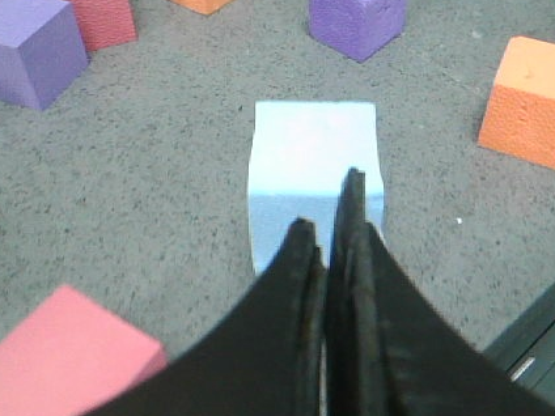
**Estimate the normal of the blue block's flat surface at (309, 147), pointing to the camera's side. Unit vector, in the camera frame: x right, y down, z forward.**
(-0.03, -0.65, -0.76)

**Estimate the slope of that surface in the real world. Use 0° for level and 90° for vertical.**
1 degree.

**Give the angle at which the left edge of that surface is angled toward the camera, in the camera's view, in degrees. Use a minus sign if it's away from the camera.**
0

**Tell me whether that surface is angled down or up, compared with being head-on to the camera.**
Up.

